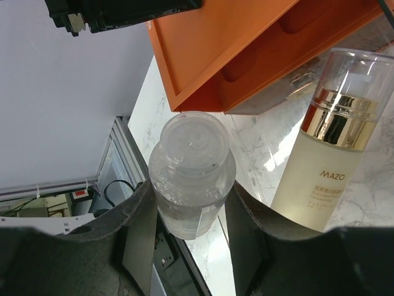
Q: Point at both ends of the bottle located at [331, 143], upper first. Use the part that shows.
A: [373, 53] and [294, 221]
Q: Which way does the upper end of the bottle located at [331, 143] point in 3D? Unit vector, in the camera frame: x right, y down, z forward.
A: (0.26, -0.91, -0.30)
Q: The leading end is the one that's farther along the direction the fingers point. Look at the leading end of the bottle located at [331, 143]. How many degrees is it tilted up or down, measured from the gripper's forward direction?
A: 59 degrees up
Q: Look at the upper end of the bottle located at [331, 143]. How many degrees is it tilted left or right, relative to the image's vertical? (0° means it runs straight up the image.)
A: 25 degrees right
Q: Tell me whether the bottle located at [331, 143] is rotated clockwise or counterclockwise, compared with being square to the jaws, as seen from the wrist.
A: clockwise
